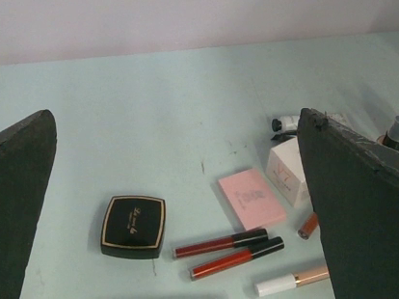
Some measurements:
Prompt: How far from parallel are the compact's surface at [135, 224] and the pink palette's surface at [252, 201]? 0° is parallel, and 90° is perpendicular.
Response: 2 degrees

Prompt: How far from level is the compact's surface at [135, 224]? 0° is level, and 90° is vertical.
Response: 1 degree

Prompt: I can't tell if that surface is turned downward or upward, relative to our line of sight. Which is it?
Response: up

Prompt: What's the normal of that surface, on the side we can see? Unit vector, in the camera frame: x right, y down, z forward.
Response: (0.03, -0.66, -0.75)

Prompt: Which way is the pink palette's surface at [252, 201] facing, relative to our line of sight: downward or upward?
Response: up

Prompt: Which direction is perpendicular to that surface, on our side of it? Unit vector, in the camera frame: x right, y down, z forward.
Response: (0.00, -0.65, -0.76)

